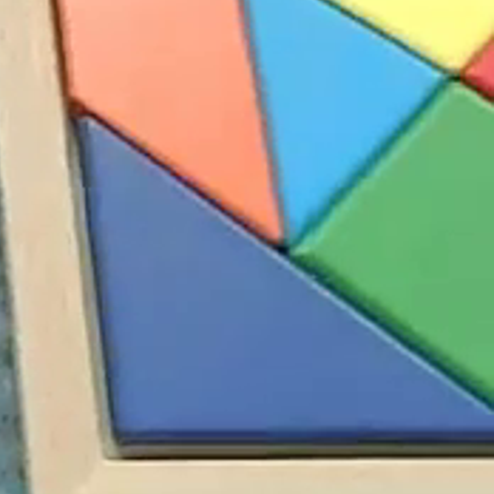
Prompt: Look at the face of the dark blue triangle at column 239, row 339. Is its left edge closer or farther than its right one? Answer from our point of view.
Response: closer

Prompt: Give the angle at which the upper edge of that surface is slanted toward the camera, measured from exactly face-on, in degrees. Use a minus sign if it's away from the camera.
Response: -14

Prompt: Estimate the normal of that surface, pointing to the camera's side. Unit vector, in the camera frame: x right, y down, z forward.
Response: (0.16, -0.30, -0.94)

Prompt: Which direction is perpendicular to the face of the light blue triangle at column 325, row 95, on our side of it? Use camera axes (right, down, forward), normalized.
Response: (0.19, -0.31, -0.93)

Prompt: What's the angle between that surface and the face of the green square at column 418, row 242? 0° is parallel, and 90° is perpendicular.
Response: 1°

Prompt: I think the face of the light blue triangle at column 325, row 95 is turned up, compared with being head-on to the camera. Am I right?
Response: yes

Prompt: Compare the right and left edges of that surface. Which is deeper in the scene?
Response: right

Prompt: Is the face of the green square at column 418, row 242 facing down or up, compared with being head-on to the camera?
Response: up

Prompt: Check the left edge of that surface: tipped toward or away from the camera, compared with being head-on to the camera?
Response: toward

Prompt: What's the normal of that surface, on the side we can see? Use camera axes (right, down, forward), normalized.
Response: (0.20, -0.31, -0.93)

